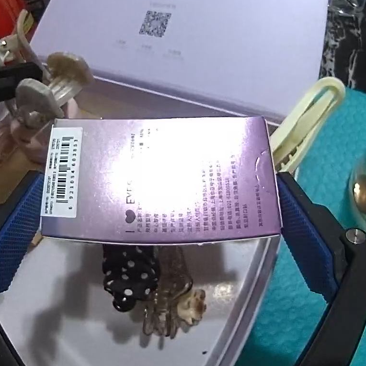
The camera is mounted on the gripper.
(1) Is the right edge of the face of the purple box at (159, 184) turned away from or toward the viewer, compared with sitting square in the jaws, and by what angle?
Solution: 2 degrees toward
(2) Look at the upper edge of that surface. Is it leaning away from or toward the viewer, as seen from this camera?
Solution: away
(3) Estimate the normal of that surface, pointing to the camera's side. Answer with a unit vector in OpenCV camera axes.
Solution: x=0.03, y=-0.26, z=-0.96
